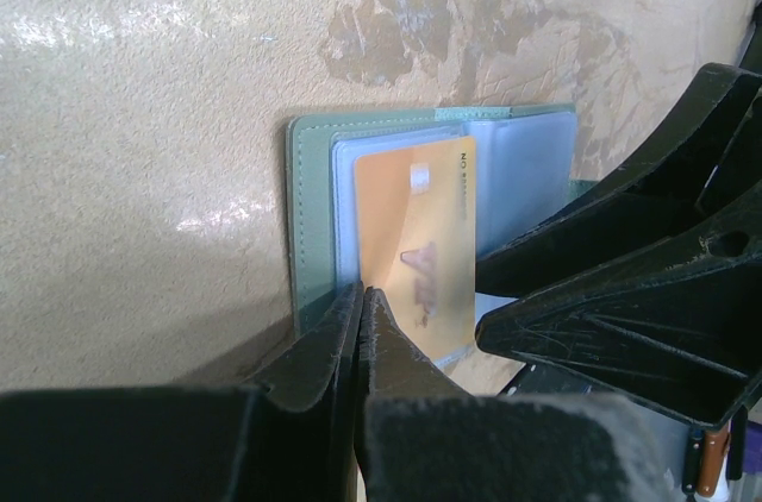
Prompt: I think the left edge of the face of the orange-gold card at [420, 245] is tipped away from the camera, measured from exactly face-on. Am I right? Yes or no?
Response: No.

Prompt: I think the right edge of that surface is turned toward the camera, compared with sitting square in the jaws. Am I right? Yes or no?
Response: No.

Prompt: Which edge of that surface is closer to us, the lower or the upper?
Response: Upper.

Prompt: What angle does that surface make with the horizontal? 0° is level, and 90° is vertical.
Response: 5°.

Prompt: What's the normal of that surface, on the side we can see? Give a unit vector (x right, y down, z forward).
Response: (0.61, 0.23, -0.76)

